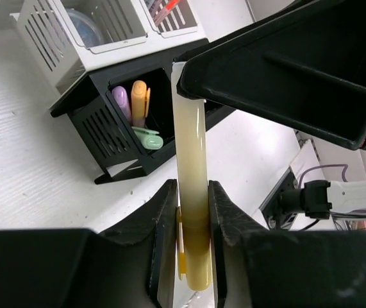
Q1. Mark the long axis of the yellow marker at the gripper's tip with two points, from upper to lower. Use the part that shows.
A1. column 186, row 62 and column 199, row 290

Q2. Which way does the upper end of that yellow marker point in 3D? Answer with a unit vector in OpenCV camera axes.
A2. x=-0.06, y=-0.97, z=-0.22

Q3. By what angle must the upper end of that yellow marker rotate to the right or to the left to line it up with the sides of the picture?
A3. turn it right by 3°

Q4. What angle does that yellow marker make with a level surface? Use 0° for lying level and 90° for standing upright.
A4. 16°

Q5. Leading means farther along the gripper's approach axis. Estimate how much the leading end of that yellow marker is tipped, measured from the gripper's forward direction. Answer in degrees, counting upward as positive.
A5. 53

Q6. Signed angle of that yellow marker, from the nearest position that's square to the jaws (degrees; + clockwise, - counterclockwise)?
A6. -2

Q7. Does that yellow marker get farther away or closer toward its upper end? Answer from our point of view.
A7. closer

